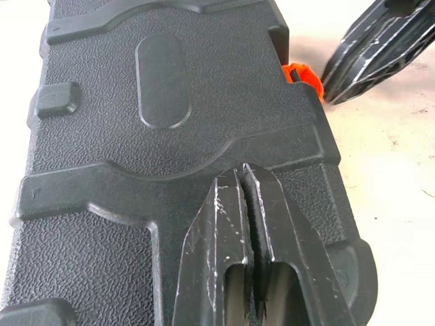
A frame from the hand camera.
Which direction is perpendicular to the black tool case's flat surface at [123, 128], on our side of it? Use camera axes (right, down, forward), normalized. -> [-0.07, -0.47, -0.88]
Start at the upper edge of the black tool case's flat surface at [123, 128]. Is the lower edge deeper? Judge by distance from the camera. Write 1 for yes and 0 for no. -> 0
